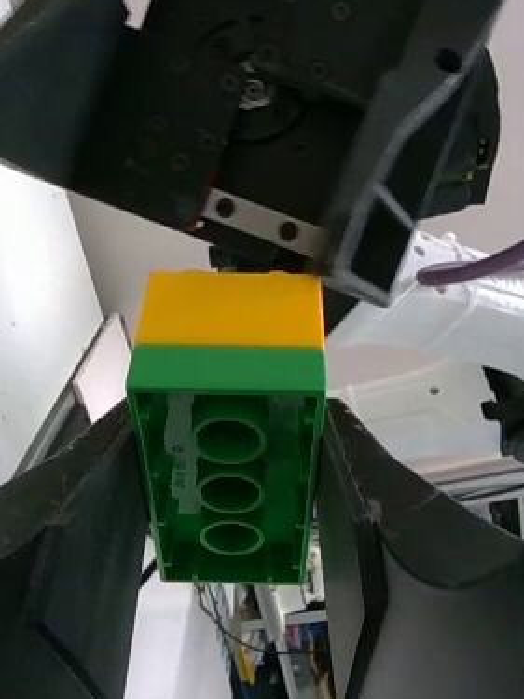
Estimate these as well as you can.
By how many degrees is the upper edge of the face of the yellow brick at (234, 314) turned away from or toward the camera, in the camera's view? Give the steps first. Normal (right, down, forward): (0.01, -0.68, -0.73)
Result: Away by 46°.
